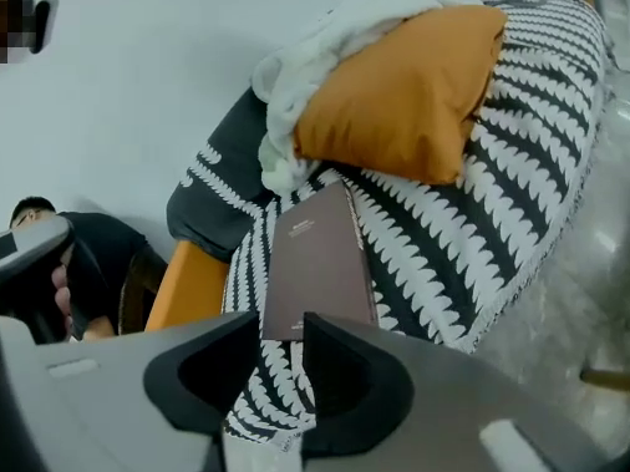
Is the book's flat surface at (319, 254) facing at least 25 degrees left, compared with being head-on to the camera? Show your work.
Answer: Normal (right, down, forward): [-0.60, -0.43, -0.68]
Result: Yes.
